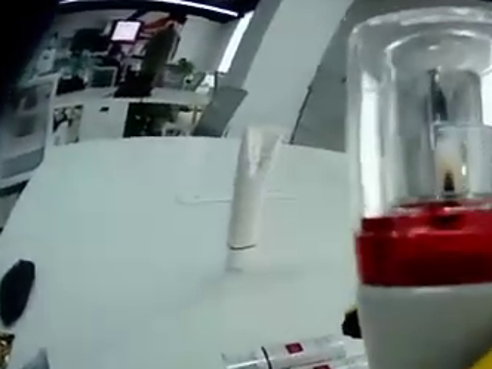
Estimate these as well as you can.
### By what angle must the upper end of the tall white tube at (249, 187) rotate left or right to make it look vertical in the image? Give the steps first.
Ends: upper (263, 125); lower (242, 250)
Result: Turn it left by 10 degrees

